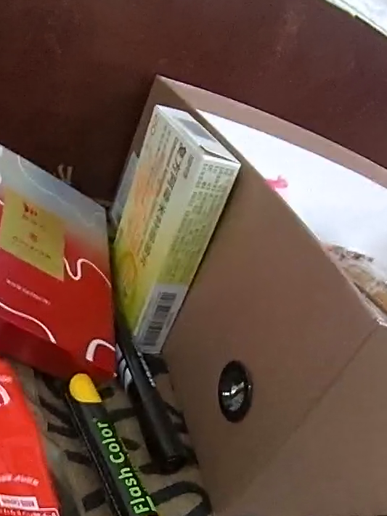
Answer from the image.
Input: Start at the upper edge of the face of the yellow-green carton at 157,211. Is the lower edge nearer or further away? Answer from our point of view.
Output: Nearer.
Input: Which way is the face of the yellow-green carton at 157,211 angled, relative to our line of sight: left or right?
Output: Left.
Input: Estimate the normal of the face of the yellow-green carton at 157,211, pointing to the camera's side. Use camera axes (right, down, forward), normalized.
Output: (-0.86, -0.11, -0.50)
